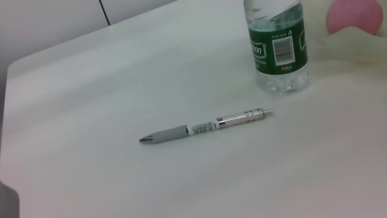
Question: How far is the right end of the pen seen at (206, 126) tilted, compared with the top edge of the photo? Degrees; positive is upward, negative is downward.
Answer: 13

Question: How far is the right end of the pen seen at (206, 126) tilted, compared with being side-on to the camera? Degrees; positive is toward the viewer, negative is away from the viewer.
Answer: 4

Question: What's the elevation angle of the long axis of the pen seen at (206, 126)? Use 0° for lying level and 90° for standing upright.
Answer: 0°

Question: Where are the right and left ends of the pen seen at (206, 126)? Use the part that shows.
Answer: (273, 111) and (139, 142)

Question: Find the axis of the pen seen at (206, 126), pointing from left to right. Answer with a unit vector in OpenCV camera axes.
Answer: x=0.97, y=-0.23, z=-0.09

